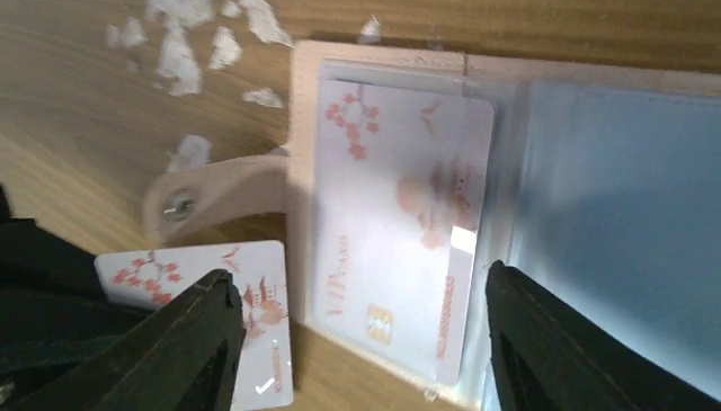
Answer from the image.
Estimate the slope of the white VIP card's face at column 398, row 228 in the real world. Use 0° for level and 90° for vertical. 4°
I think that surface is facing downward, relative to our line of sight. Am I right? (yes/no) yes
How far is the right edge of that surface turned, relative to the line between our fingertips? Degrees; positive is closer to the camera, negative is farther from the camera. 36
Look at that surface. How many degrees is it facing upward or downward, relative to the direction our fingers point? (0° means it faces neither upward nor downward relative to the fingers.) up by 18°
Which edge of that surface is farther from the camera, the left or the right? left
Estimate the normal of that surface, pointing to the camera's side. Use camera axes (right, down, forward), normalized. (-0.59, 0.23, -0.77)
